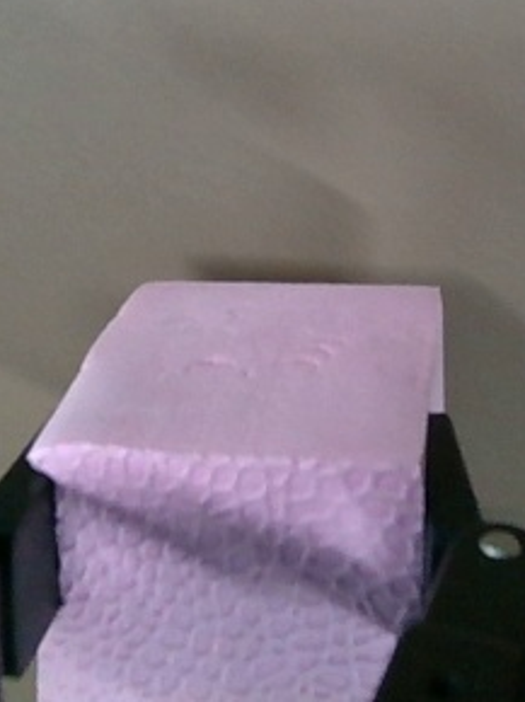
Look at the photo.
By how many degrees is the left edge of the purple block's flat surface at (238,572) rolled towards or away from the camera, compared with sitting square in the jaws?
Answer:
Away by 5 degrees.
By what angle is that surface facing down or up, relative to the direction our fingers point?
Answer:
Down by 2 degrees.
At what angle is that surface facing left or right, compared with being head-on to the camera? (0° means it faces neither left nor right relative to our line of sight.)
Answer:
Left by 11 degrees.
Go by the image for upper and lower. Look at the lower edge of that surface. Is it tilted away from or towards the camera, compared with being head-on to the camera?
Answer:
Away.
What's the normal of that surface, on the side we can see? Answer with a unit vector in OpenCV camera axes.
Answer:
x=-0.14, y=0.35, z=-0.93
